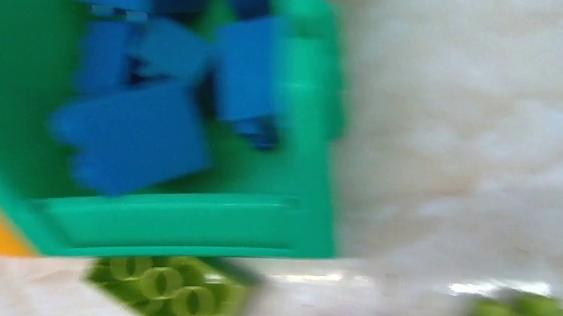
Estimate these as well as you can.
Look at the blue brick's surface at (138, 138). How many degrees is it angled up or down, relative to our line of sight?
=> 0 degrees
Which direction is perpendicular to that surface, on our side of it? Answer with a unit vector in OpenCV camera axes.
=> x=0.44, y=0.05, z=-0.89
